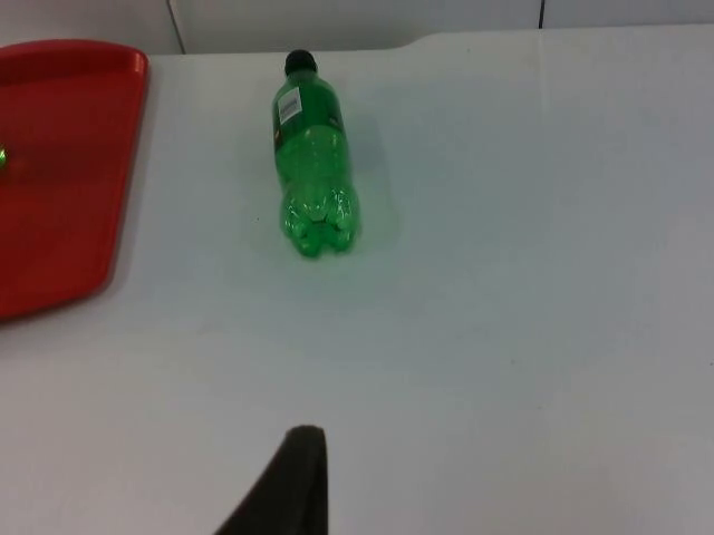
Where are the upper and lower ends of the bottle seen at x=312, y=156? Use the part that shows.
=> x=295, y=50 and x=327, y=254
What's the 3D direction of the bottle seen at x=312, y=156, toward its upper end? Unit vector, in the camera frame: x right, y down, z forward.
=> [-0.15, -0.81, 0.57]
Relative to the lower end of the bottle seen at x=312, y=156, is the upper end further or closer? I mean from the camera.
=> Further
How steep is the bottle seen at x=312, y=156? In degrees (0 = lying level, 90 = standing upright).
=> 7 degrees
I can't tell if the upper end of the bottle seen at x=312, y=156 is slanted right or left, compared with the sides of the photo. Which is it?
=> Left
